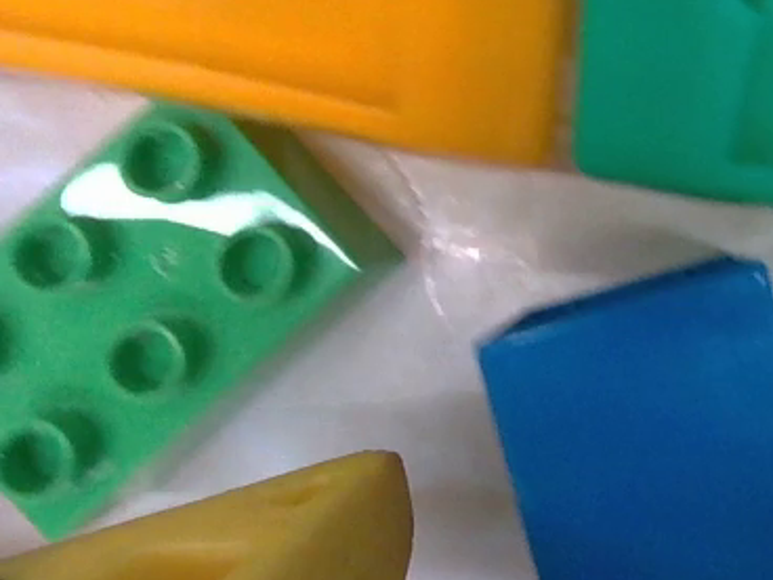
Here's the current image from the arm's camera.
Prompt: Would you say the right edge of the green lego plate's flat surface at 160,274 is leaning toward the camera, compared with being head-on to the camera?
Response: yes

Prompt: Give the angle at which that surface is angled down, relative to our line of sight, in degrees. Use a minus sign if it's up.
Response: 3

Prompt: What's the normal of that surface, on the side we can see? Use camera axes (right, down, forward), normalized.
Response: [-0.28, 0.08, -0.96]

